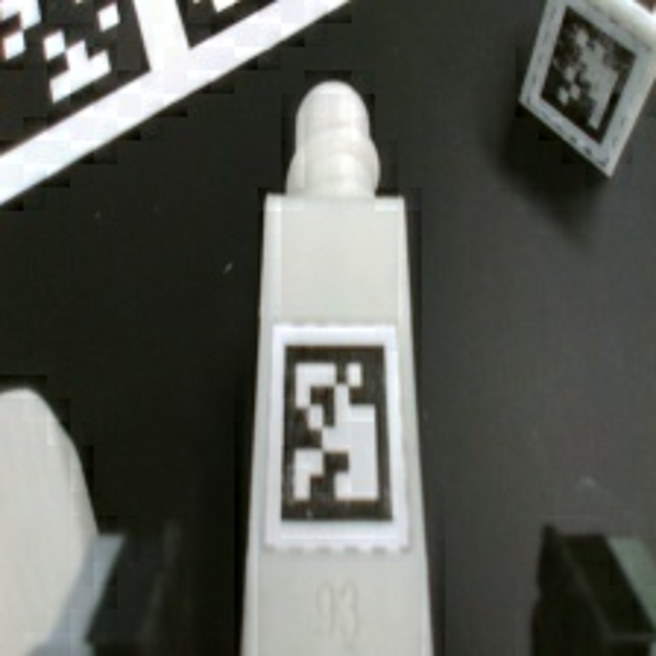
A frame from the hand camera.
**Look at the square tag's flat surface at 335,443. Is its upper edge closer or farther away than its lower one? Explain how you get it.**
Normal (right, down, forward): [0.01, -0.53, -0.85]
Result: Farther away.

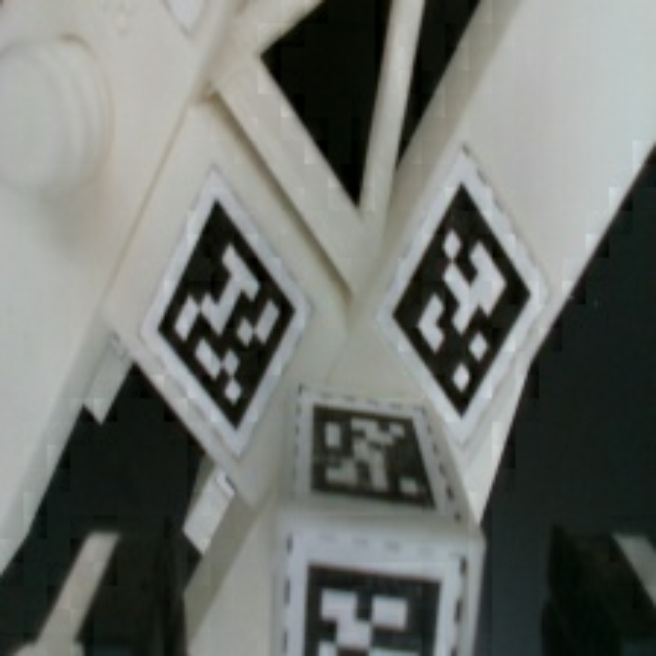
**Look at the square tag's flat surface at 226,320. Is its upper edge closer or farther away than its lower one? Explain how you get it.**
Normal (right, down, forward): [0.02, 0.30, -0.95]
Result: Closer.

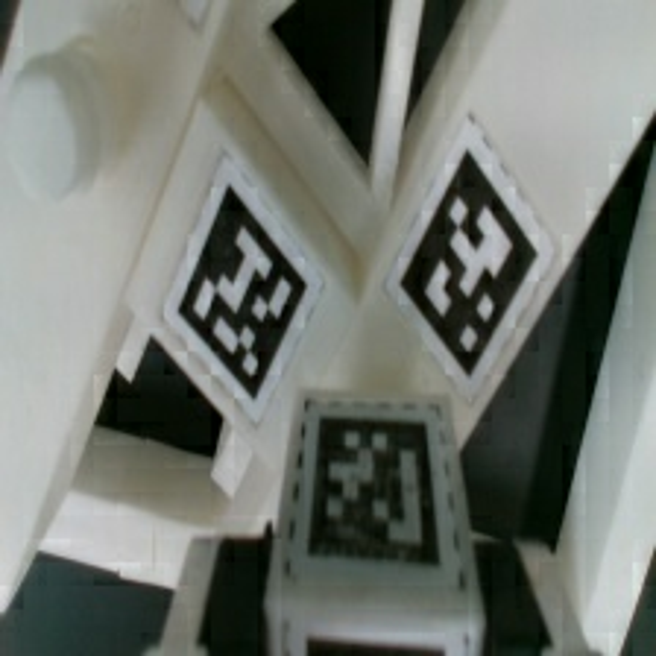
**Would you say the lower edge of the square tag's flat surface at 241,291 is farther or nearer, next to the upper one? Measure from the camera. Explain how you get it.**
Normal (right, down, forward): [-0.05, 0.37, -0.93]
Result: Farther.

